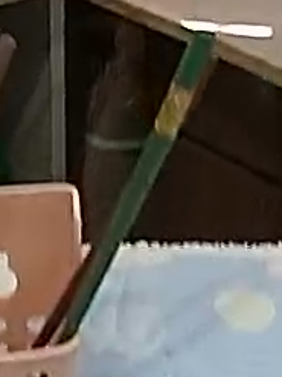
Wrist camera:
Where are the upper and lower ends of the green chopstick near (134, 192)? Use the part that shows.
(211, 33) and (50, 348)
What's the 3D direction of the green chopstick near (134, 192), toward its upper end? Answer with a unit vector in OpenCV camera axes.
(0.38, -0.73, -0.56)
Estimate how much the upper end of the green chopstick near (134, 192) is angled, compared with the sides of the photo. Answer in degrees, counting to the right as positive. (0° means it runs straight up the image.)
27
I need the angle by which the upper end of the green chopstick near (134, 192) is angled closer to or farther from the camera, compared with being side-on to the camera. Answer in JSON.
{"direction": "closer", "degrees": 36}
